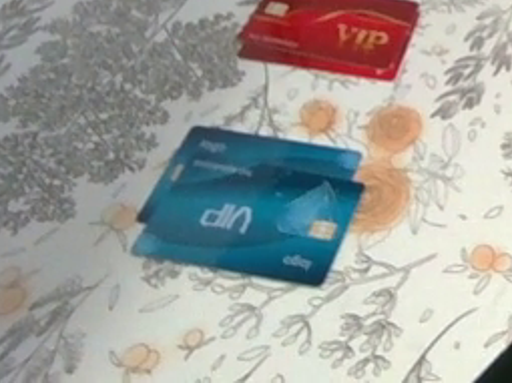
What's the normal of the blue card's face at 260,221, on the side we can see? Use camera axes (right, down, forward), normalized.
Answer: [-0.15, -0.54, -0.83]
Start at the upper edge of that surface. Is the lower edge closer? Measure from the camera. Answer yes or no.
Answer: Yes
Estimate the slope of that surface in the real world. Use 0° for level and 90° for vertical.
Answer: 0°
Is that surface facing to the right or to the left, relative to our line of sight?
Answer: Left
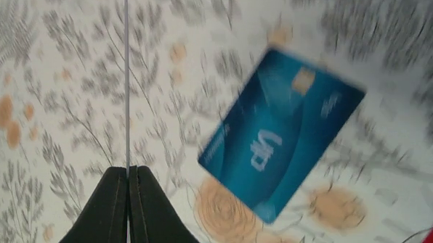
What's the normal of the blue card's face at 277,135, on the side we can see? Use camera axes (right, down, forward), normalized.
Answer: [-0.44, -0.07, -0.90]
